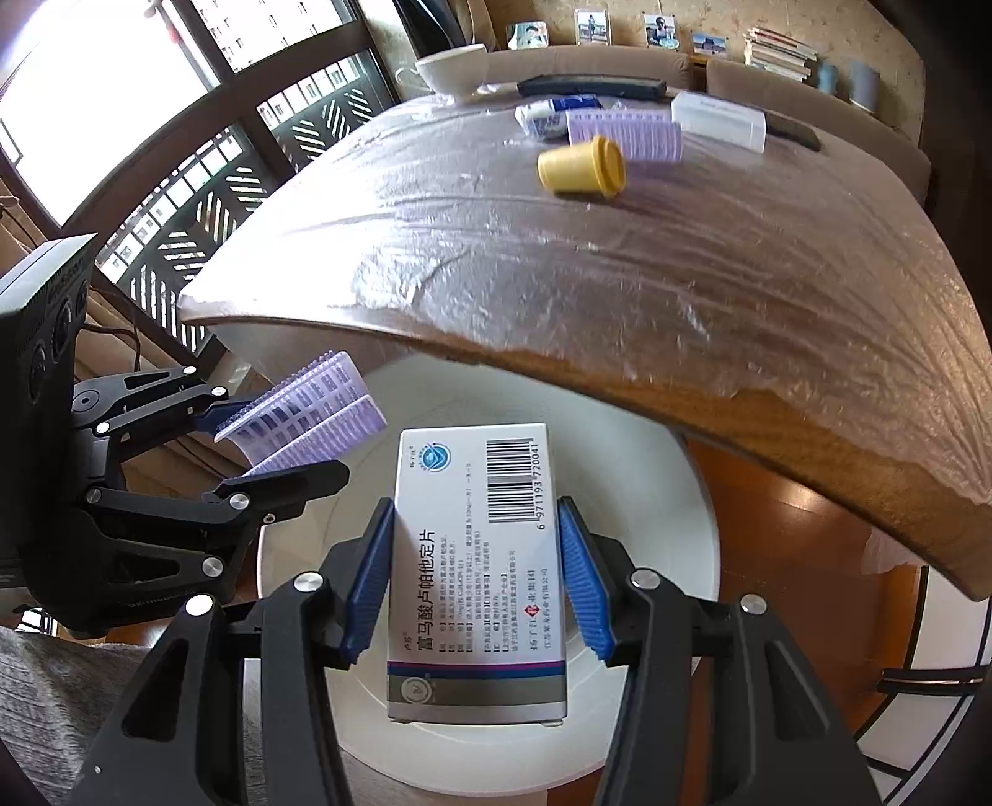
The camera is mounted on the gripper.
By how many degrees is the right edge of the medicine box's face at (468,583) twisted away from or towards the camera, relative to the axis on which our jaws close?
towards by 4 degrees
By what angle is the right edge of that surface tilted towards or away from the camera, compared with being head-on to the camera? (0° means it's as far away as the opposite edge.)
towards by 6 degrees
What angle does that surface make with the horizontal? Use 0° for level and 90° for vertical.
12 degrees
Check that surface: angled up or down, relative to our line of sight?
up
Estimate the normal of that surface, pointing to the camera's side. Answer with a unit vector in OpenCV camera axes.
x=-0.03, y=-0.58, z=-0.81
